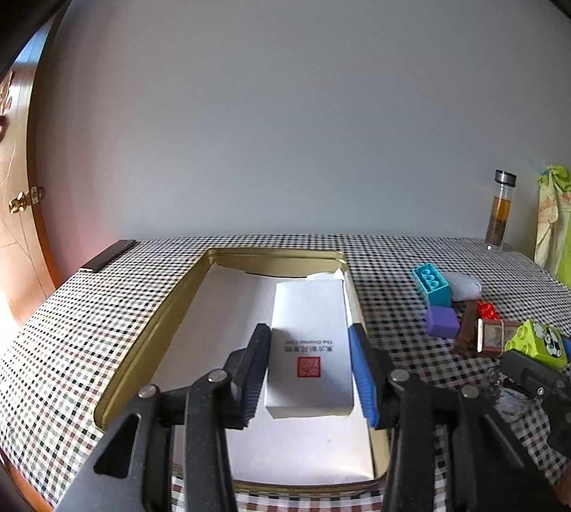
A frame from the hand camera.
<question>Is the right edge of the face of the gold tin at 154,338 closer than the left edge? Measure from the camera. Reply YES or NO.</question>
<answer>NO</answer>
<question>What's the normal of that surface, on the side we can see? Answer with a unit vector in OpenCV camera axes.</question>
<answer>(0.99, 0.01, -0.10)</answer>
